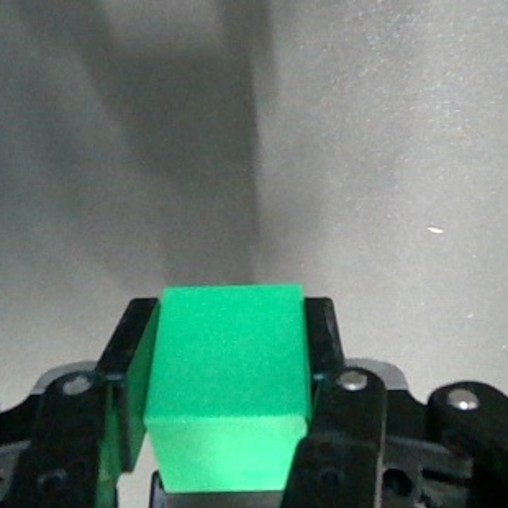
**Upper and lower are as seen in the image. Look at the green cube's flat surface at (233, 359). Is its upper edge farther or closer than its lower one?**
farther

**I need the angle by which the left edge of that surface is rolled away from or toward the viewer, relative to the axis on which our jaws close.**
1° away

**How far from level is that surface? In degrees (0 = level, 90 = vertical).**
89°

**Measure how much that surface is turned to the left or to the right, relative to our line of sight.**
5° left

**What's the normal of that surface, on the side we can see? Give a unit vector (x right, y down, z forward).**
[-0.05, -0.63, -0.77]

